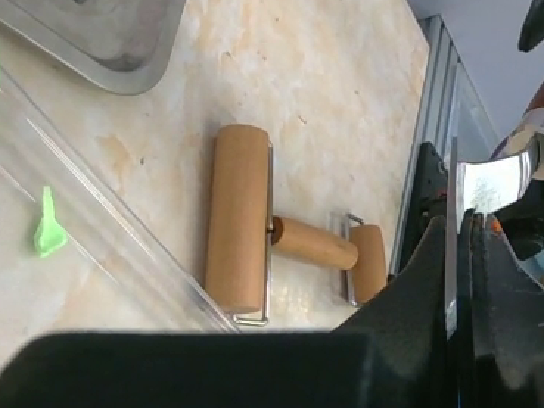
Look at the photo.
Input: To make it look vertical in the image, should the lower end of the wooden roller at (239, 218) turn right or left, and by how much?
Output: Turn it 2 degrees right
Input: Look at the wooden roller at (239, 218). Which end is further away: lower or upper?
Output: Upper
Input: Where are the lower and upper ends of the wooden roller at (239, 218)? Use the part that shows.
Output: (236, 314) and (243, 125)
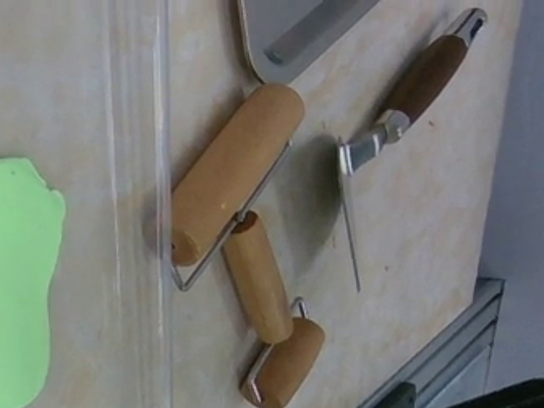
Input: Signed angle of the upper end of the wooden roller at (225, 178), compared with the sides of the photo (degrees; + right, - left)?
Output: 33
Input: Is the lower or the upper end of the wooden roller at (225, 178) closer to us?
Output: Lower
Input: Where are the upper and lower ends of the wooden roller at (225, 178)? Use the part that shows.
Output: (285, 85) and (171, 261)
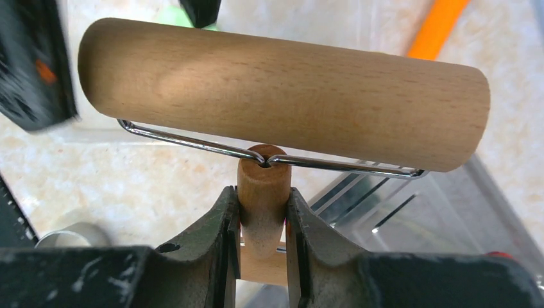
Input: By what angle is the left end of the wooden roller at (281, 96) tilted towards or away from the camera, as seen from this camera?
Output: 5 degrees away
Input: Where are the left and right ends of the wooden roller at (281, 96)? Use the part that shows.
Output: (78, 65) and (485, 128)
